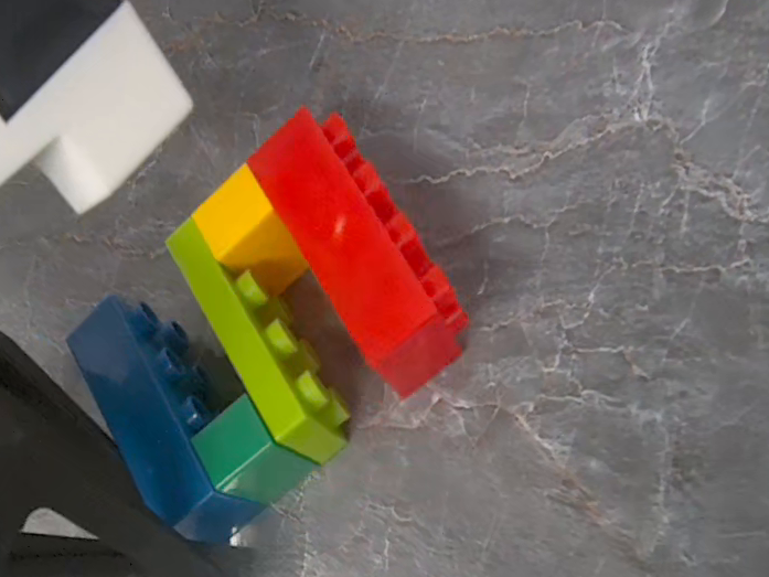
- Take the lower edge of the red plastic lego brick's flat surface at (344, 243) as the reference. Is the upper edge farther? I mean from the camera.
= Yes
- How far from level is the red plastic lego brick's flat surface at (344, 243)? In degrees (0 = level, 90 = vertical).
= 9 degrees
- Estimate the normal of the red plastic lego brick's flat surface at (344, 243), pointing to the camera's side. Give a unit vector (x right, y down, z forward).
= [-0.23, -0.22, -0.95]
